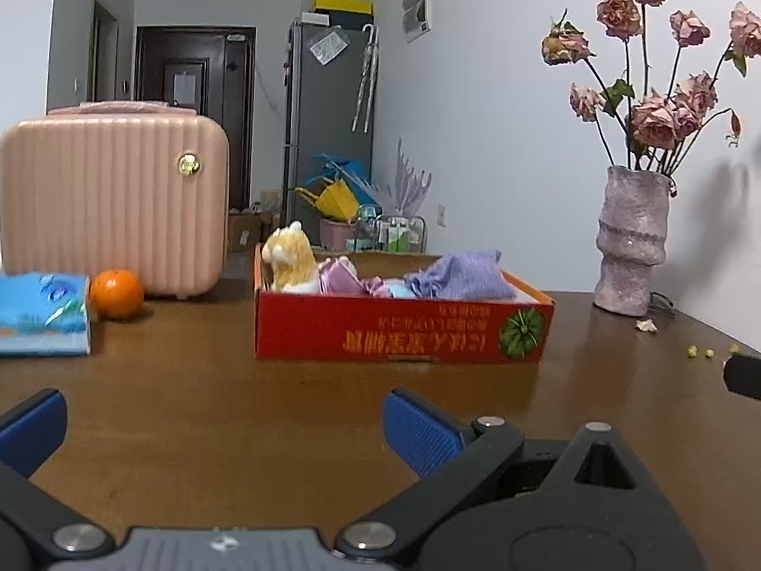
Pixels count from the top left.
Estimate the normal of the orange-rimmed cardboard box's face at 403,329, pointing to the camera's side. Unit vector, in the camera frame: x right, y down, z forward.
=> x=0.23, y=0.32, z=-0.92
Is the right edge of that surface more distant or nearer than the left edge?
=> more distant
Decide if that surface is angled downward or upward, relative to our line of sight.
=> downward
